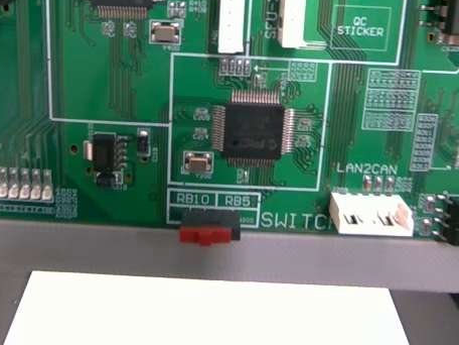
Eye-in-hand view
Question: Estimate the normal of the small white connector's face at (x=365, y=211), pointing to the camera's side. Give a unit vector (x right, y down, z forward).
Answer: [0.07, -0.50, -0.86]

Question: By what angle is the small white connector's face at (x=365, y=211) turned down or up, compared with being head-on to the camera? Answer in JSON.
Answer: {"direction": "up", "degrees": 28}

